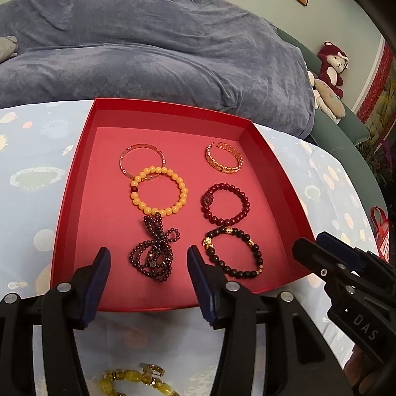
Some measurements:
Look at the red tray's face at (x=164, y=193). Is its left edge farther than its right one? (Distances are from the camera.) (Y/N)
N
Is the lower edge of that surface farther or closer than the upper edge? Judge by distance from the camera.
Closer.
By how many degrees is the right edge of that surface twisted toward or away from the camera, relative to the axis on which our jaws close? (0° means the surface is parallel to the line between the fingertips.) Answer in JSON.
{"direction": "away", "degrees": 7}
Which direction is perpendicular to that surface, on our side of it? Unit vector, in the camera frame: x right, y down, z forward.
[0.34, -0.56, -0.75]
